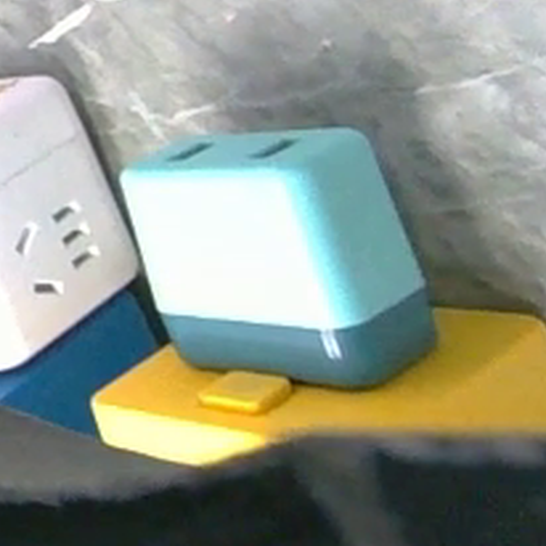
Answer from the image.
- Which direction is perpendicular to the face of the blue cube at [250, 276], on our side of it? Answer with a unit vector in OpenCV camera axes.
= (-0.54, 0.34, -0.77)
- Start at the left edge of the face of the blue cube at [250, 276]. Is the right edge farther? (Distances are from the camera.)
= no
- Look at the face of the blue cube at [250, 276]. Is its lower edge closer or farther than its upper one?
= farther
